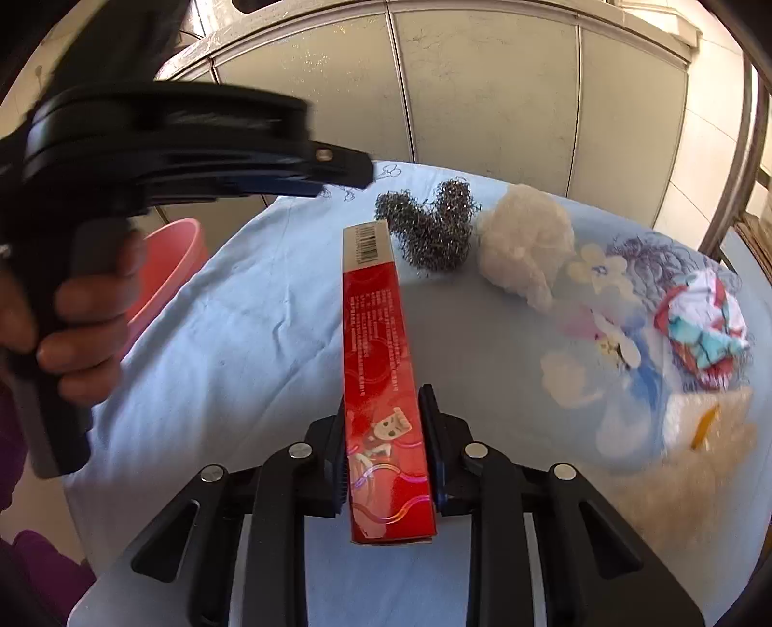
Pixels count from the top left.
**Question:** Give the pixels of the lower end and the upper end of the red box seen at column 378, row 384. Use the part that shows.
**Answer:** column 392, row 543 and column 366, row 221

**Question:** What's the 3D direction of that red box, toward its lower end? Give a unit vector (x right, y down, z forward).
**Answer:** [0.08, 0.79, -0.61]

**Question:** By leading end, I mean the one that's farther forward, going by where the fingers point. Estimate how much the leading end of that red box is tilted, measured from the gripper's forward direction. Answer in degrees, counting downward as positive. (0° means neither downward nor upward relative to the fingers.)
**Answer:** -39

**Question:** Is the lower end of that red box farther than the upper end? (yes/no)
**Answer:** No.

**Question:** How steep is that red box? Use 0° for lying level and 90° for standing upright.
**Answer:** 1°.

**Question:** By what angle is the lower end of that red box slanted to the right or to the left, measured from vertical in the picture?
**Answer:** Right by 5°.

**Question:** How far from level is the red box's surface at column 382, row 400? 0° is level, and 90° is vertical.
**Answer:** 2°.

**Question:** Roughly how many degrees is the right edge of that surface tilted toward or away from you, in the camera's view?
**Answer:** Toward by 11°.

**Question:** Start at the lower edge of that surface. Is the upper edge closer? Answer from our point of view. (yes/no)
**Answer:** No.

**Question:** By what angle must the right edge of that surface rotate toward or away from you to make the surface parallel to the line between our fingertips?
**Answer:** Turn it away from me by 10°.

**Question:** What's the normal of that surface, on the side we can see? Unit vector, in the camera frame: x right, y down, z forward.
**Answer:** [-0.17, -0.59, -0.79]

